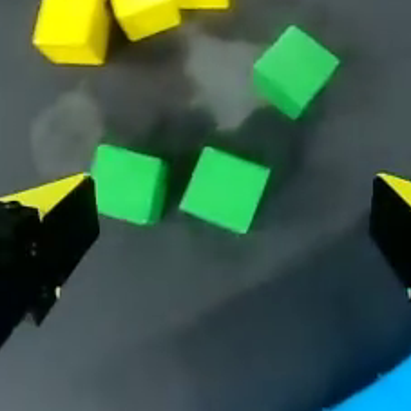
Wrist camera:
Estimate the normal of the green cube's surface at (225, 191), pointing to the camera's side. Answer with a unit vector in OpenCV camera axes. (-0.09, 0.04, -1.00)
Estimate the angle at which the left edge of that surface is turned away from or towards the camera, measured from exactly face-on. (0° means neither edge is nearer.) away from the camera by 2°
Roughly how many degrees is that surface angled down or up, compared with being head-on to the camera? 0°
